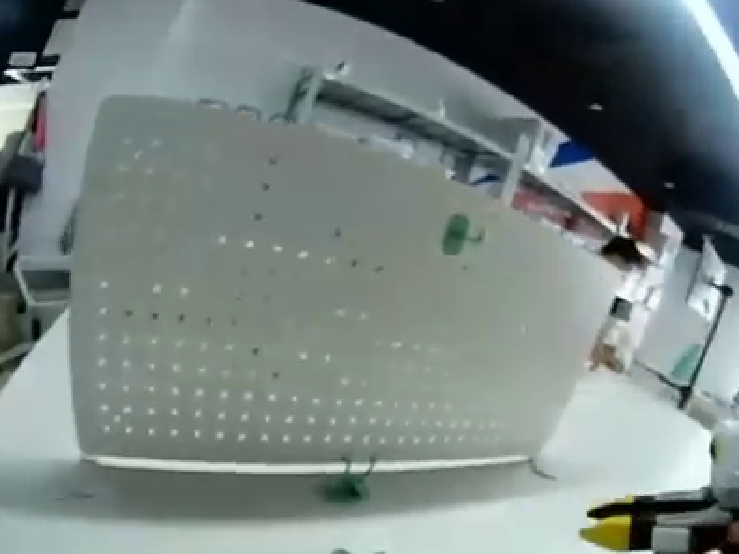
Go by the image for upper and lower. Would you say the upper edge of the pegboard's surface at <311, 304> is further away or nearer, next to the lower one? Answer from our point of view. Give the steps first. Normal (right, down, forward): (0.37, 0.26, -0.89)
Result: nearer
